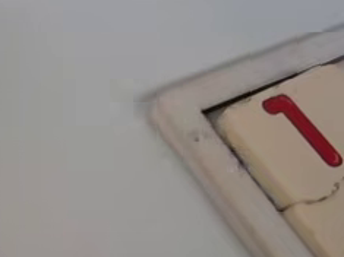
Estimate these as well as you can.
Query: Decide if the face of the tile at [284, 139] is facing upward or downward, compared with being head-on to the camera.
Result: Upward.
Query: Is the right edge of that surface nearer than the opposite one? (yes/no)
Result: No.
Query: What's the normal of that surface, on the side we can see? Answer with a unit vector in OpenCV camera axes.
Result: x=0.47, y=-0.59, z=-0.66
